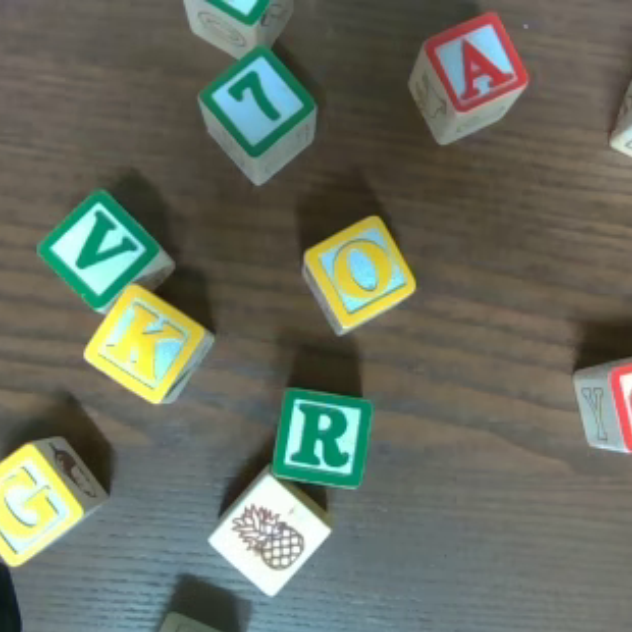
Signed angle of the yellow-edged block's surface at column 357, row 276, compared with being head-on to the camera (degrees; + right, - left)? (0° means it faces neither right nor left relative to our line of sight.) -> 6
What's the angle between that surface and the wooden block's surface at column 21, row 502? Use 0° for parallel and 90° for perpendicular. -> 0 degrees
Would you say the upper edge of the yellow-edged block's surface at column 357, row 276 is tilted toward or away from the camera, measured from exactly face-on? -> Away
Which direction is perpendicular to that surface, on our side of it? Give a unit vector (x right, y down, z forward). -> [0.04, -0.11, -0.99]
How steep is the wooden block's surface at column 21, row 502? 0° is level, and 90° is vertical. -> 0 degrees
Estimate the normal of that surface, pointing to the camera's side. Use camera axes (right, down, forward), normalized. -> [0.04, -0.11, -0.99]
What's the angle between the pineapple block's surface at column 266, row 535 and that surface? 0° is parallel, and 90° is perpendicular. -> 1 degree
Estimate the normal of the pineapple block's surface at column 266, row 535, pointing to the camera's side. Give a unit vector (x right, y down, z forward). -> [0.04, -0.10, -0.99]
